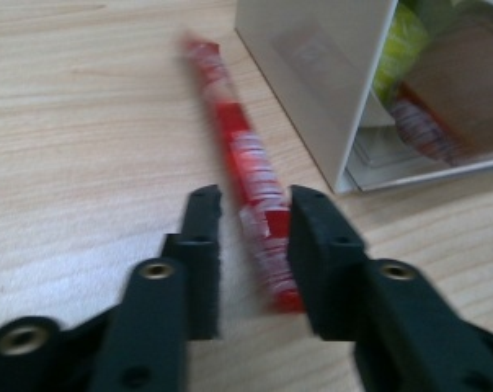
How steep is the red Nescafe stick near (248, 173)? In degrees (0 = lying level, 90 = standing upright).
1 degree
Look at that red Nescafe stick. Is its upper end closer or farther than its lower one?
farther
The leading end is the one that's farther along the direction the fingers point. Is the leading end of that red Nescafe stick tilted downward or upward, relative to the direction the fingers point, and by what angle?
up by 41 degrees
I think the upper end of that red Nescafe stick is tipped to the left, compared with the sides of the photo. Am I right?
yes
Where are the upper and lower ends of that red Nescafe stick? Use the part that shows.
(203, 31) and (292, 313)
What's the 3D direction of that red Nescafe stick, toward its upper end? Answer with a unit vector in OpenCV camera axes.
(-0.25, -0.84, 0.48)
